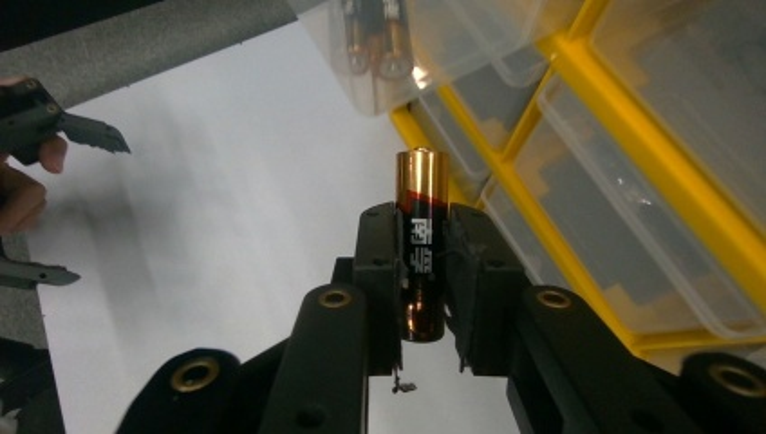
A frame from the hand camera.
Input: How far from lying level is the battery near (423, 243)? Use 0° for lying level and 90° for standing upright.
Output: 22°.
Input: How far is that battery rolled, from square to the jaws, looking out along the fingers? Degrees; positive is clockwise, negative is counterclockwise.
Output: -2
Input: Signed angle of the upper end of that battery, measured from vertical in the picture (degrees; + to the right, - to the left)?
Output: -2
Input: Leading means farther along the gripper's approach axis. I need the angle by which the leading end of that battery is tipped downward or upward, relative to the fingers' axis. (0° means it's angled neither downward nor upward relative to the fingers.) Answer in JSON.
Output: {"direction": "up", "degrees": 74}
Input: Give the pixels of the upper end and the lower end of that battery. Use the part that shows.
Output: (420, 149) and (426, 341)
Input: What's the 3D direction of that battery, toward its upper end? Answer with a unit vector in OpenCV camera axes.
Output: x=-0.03, y=-1.00, z=-0.03
